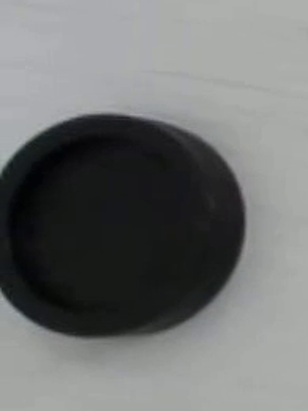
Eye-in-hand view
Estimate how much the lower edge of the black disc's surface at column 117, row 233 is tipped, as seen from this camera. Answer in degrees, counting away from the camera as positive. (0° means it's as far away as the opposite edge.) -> -5
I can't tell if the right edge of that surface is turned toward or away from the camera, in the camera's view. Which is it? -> toward
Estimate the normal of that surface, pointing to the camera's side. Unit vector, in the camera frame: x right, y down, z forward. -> x=-0.58, y=-0.08, z=-0.81
